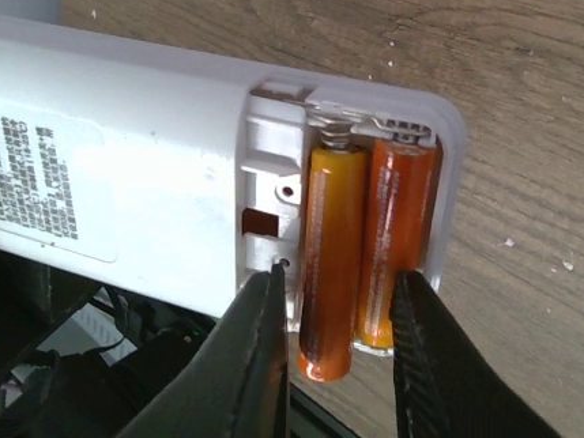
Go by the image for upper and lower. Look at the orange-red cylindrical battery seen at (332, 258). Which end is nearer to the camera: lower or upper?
the upper end
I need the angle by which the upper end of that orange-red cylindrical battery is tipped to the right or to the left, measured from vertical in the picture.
to the right by 4°
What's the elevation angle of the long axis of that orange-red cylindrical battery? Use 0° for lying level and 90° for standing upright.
0°
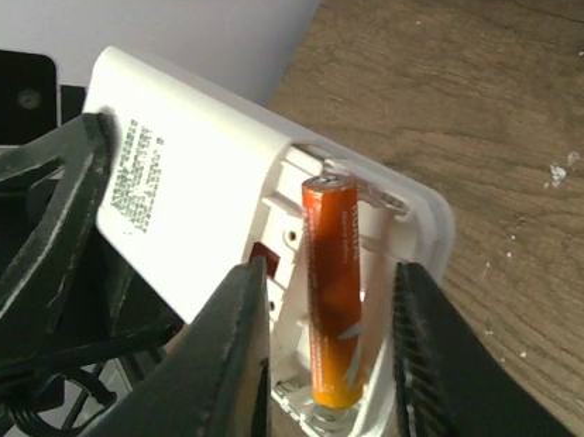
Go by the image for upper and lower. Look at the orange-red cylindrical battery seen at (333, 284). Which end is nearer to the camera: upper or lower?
the upper end
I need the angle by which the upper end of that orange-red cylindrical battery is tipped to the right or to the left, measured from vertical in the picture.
to the left by 2°
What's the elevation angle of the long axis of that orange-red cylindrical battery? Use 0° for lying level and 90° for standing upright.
30°
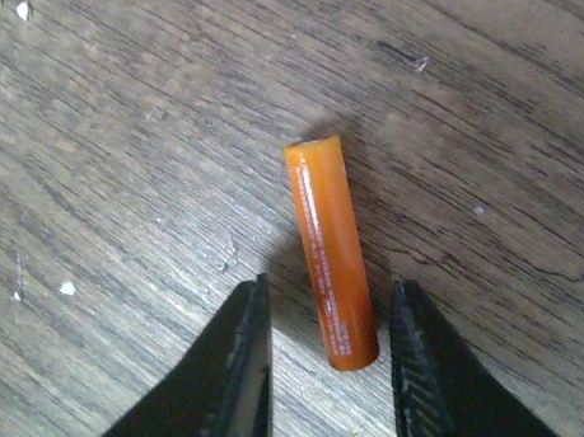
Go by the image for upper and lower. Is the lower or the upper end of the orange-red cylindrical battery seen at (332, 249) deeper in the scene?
the lower end
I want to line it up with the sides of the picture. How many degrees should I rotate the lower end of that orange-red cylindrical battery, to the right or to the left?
turn it to the left by 11°
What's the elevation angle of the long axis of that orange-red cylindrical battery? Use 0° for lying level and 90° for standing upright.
0°
